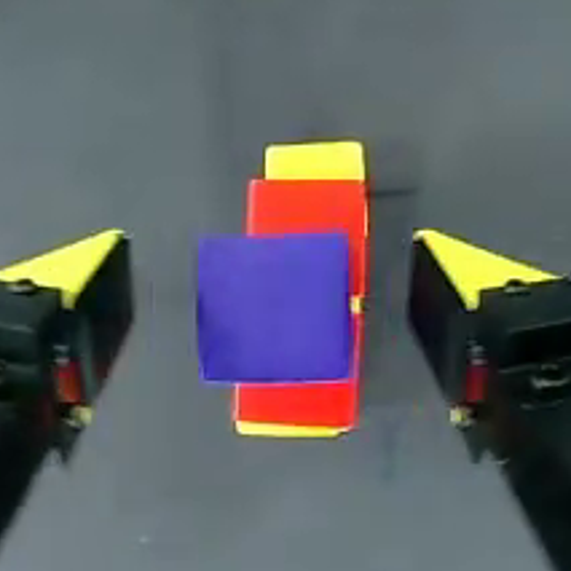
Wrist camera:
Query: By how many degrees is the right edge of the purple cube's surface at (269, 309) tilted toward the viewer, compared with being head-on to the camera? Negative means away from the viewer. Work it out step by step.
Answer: Normal (right, down, forward): x=-0.06, y=0.09, z=-0.99
Result: 5
